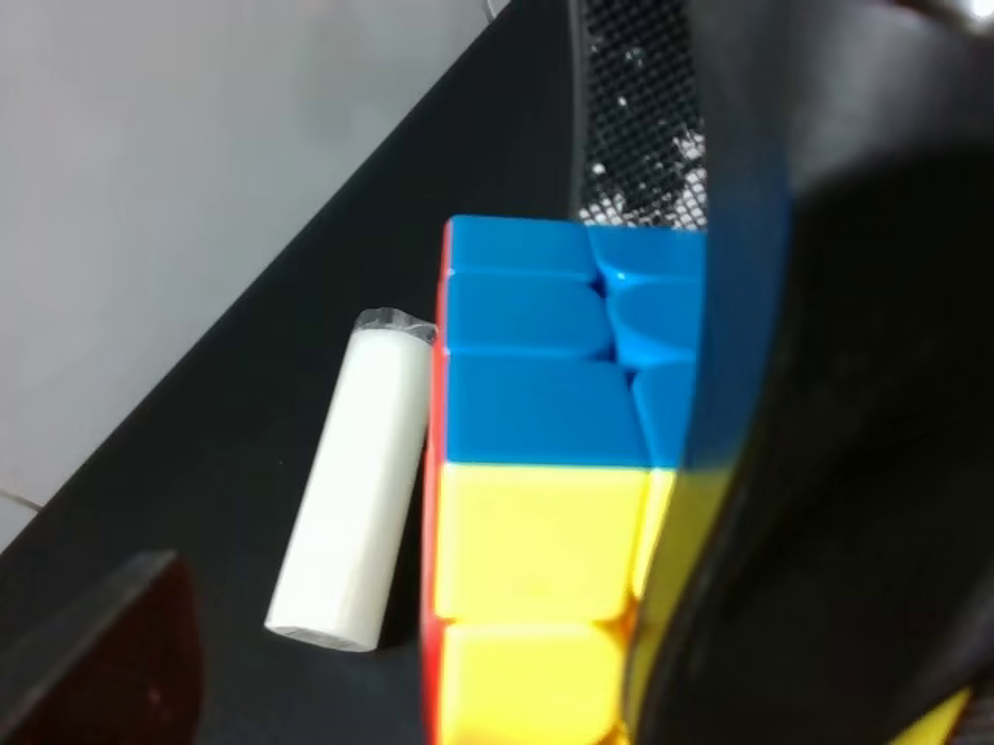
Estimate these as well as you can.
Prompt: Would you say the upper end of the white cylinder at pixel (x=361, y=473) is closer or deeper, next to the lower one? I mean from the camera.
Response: deeper

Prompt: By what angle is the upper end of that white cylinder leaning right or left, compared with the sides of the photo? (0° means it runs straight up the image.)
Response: 13 deg right

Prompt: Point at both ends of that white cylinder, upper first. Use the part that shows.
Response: (x=397, y=311) and (x=322, y=646)

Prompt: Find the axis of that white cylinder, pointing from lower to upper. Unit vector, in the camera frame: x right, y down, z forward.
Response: (0.16, -0.92, 0.37)

